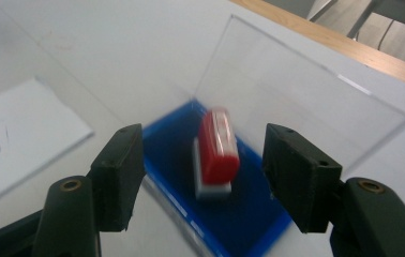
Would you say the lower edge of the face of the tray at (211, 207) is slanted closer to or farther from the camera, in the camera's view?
Closer.
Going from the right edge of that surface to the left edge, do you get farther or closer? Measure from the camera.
Closer.
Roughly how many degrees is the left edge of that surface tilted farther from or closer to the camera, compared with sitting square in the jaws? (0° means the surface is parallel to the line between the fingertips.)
4° closer.
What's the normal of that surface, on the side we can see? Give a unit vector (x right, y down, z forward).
x=0.14, y=-0.60, z=-0.79
